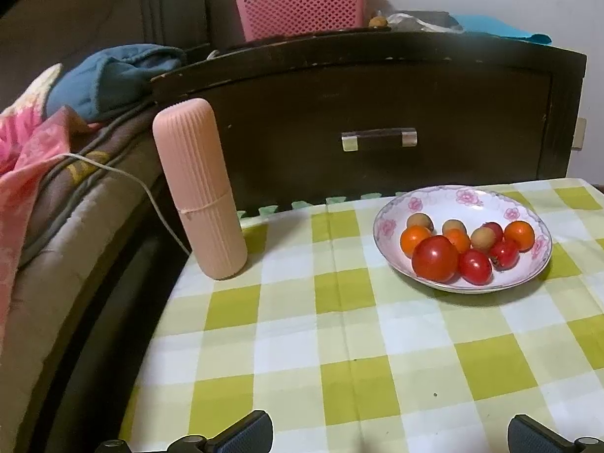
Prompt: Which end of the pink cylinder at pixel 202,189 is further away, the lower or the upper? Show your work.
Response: Ends: upper 180,102; lower 230,276
Axis, lower to upper (right, down, forward): (-0.15, -0.84, -0.52)
Result: lower

